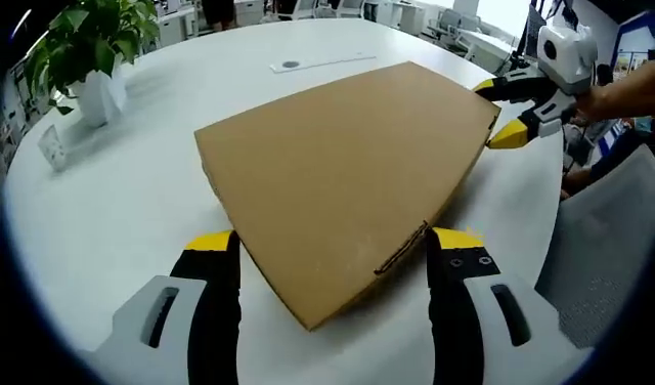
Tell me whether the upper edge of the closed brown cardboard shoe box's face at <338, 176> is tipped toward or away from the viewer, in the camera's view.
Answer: away from the viewer
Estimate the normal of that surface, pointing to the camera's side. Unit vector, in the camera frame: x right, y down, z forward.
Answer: x=0.06, y=-0.56, z=-0.83
